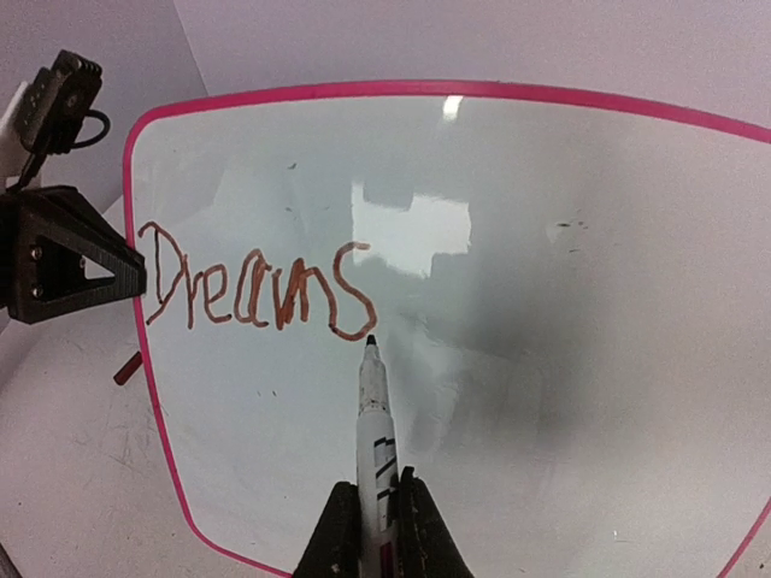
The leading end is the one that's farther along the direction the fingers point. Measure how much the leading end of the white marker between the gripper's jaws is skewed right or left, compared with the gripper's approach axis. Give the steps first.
Ends: upper x=373, y=335; lower x=379, y=577
Axis, lower to upper (right, down, forward): (-0.04, -0.48, 0.88)
Fingers: (-0.02, -0.44, 0.90)
Result: left by 1°

